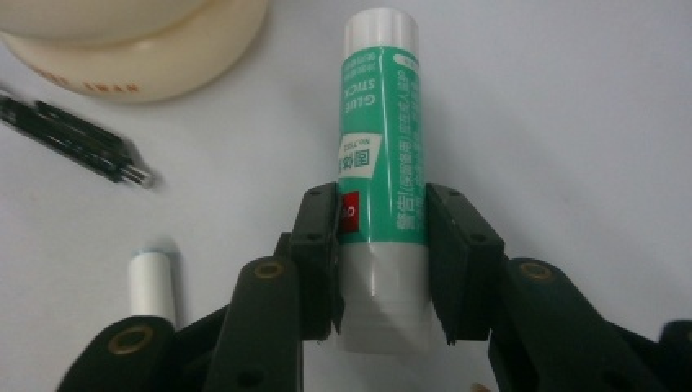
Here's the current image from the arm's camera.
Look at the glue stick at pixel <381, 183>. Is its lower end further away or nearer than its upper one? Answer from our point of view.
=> Nearer.
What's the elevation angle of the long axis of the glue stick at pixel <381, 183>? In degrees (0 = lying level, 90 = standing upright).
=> 8 degrees.
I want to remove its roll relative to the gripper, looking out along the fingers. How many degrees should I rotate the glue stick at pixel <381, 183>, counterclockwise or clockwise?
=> 0 degrees.
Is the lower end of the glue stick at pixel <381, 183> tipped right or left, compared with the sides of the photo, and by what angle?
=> 1 degree right.
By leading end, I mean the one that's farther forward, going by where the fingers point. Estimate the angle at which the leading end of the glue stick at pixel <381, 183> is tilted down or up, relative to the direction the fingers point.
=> 63 degrees up.
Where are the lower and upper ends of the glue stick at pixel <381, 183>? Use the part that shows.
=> <383, 353> and <379, 8>
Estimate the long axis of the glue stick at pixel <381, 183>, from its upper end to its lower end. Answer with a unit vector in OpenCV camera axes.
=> (0.00, 0.99, -0.15)
